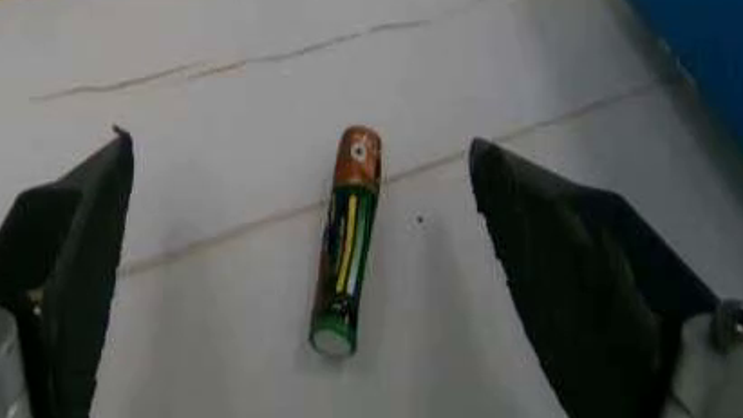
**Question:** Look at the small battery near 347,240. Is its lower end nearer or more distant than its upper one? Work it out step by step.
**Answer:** Ends: lower 328,355; upper 366,127
Axis, upper to lower (right, down, forward): x=-0.16, y=0.82, z=-0.55
Result: Nearer.

